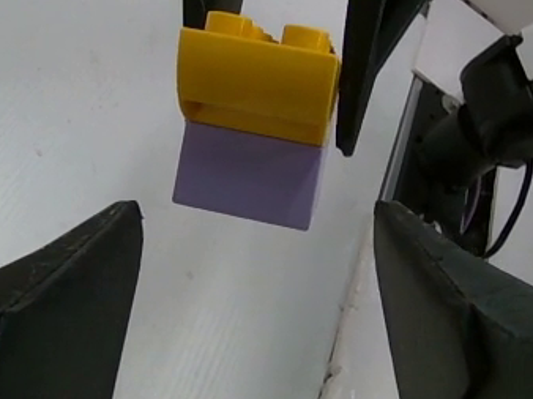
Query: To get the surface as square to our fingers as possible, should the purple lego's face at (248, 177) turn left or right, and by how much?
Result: turn it 4° right
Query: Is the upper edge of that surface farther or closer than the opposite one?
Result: closer
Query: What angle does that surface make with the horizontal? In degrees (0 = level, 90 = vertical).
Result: 62°
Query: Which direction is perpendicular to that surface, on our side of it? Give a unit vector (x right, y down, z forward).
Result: (-0.08, 0.43, -0.90)
